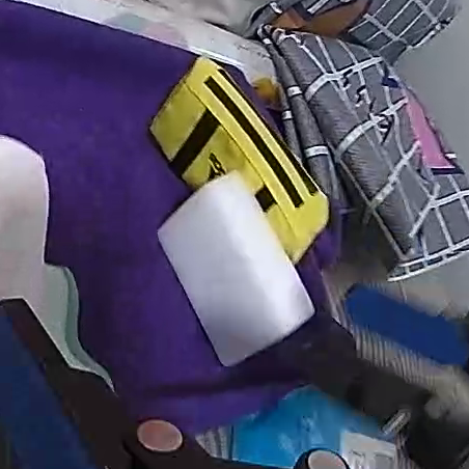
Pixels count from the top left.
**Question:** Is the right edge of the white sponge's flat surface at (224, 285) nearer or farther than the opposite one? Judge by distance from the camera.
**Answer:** Nearer

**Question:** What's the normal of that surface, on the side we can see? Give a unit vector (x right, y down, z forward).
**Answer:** x=-0.50, y=0.27, z=-0.82

